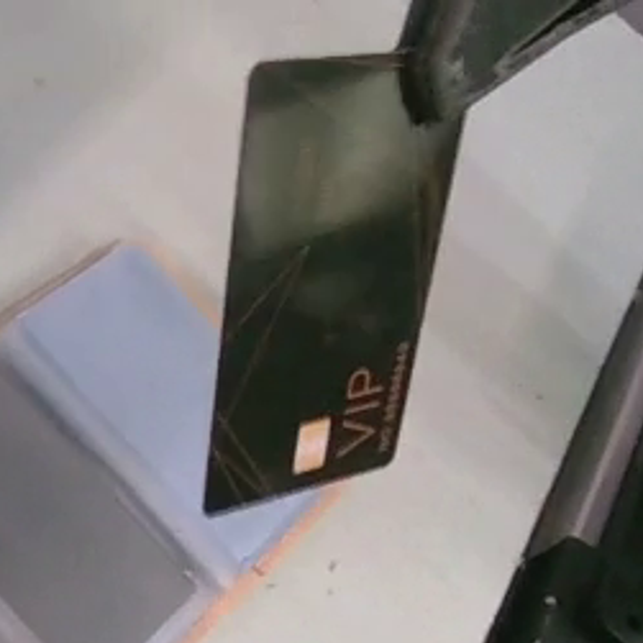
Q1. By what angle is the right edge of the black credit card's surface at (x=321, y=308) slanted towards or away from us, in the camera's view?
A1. 42° away

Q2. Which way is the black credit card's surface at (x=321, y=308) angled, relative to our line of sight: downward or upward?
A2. Down

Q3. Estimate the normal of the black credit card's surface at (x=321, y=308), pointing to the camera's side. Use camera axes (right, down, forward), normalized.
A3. (0.63, 0.32, -0.70)

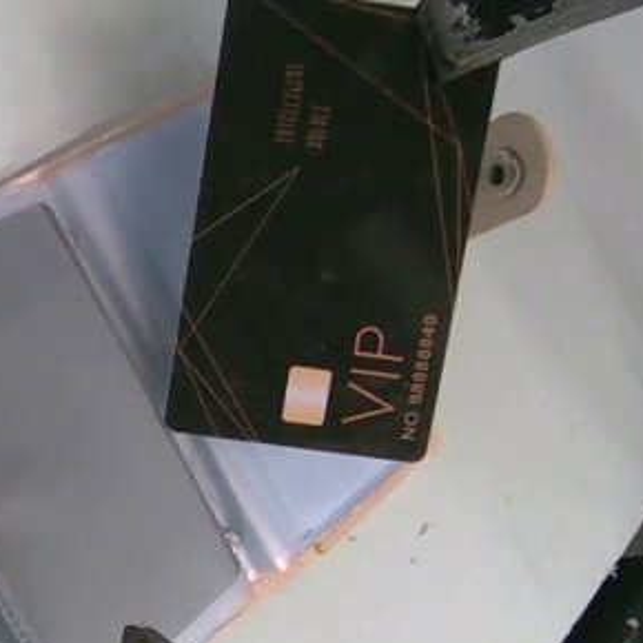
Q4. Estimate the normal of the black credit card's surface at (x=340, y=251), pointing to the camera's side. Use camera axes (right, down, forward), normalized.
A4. (0.29, -0.09, -0.95)

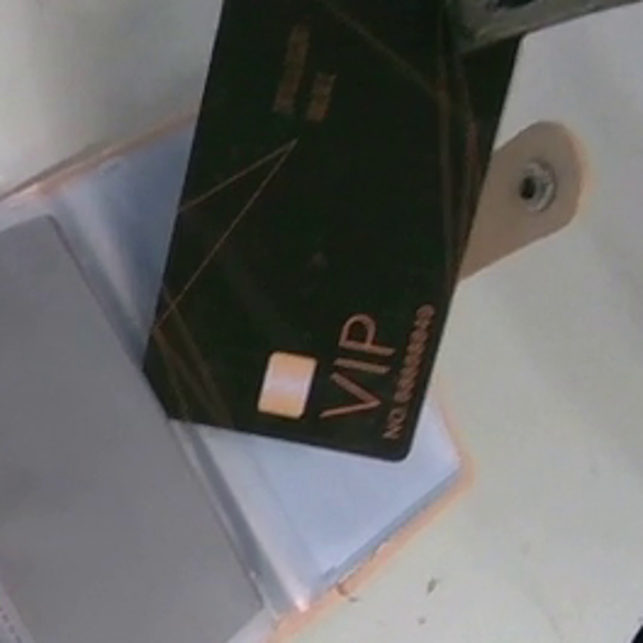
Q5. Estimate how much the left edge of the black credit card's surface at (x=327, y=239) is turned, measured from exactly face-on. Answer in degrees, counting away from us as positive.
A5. -12

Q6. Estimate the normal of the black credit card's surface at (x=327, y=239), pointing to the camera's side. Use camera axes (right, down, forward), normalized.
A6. (0.20, -0.03, -0.98)

